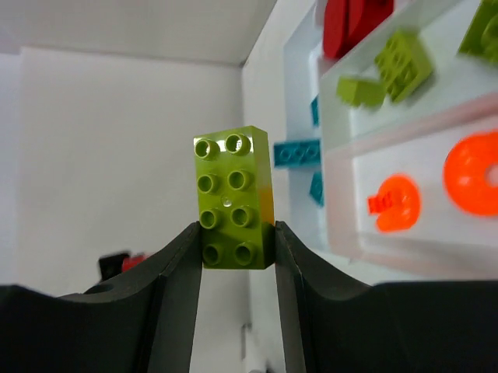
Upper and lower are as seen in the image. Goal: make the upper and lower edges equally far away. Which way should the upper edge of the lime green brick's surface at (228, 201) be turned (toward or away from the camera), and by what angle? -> 0 deg
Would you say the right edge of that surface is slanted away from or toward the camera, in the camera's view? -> toward the camera
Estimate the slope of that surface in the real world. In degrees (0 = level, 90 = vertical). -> 58 deg
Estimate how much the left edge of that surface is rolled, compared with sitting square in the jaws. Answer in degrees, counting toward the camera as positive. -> -17
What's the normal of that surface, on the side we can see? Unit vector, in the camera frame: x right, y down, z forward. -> [-0.31, -0.05, -0.95]
